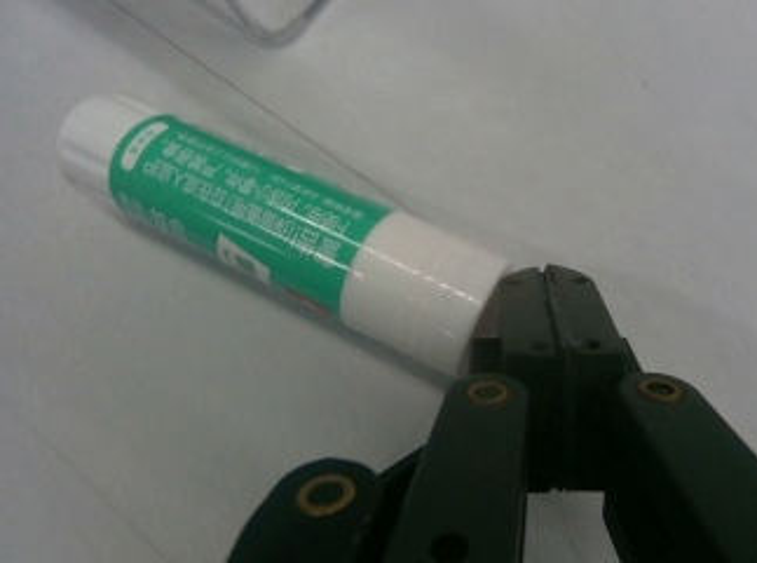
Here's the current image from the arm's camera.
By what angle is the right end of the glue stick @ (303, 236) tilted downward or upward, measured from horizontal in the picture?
26 degrees down.
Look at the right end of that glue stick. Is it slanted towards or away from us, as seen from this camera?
Towards.
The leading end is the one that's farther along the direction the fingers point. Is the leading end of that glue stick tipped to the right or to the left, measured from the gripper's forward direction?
Left.
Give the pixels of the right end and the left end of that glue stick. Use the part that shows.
(482, 324) and (65, 120)
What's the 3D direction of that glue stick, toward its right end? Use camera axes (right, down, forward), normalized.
x=0.84, y=0.43, z=-0.33
